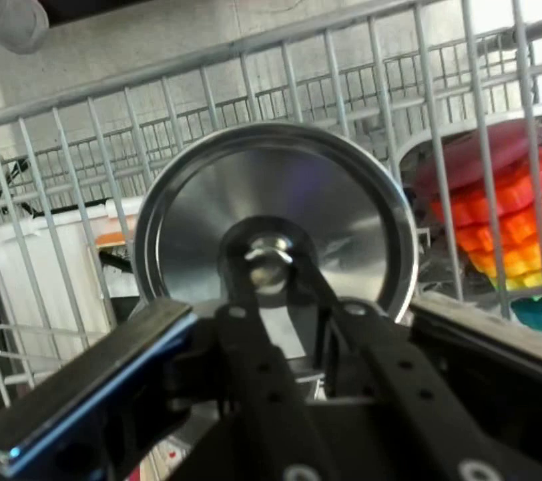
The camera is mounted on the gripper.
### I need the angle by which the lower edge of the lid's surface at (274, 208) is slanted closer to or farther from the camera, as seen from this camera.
Farther by 6 degrees.

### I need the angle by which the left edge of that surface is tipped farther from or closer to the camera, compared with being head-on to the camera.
Closer by 5 degrees.

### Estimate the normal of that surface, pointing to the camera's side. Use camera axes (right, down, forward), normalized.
(0.07, 0.17, -0.98)

